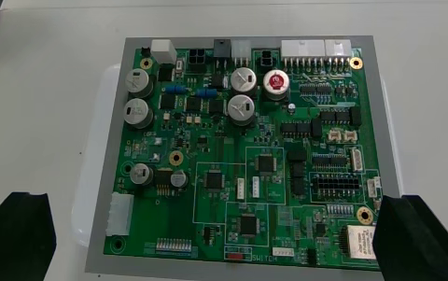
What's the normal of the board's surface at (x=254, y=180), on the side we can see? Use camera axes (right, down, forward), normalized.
[-0.10, -0.18, -0.98]
